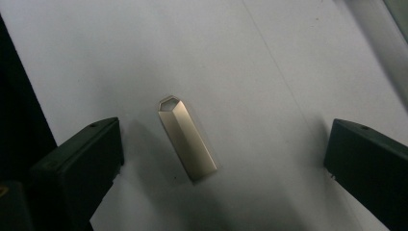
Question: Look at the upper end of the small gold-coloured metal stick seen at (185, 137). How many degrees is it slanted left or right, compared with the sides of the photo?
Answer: 28 deg left

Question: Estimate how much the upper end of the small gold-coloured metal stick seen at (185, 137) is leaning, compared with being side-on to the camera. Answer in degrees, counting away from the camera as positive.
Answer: 2

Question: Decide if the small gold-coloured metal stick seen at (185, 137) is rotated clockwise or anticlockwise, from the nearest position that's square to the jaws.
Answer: Anticlockwise

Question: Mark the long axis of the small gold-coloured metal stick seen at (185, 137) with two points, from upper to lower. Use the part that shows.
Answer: (164, 98) and (206, 176)

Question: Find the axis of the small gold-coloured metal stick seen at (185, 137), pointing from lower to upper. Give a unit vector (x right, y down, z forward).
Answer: [-0.47, -0.88, 0.08]

